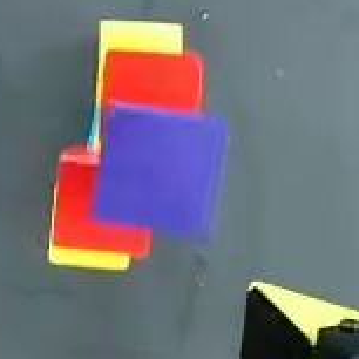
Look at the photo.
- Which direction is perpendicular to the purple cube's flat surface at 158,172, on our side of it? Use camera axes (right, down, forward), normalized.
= (0.07, 0.22, -0.97)
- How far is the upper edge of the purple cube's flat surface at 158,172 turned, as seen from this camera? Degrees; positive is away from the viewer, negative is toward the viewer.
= -12
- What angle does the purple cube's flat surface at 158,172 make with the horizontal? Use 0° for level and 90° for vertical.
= 8 deg
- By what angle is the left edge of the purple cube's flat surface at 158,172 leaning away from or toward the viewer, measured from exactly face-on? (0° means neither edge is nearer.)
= 2 deg toward
